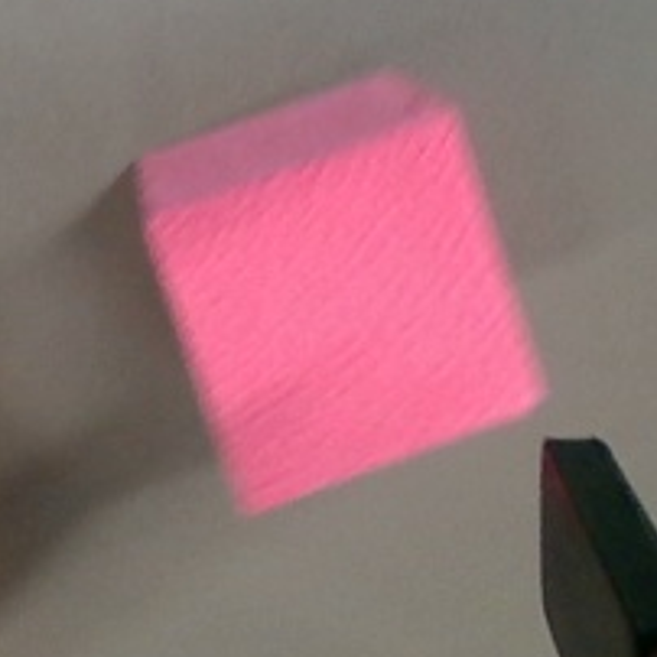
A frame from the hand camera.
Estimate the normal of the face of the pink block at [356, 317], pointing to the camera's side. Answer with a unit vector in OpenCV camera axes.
x=0.16, y=0.32, z=-0.93
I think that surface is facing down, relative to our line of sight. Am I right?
yep
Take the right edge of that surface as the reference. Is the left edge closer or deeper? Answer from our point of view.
closer
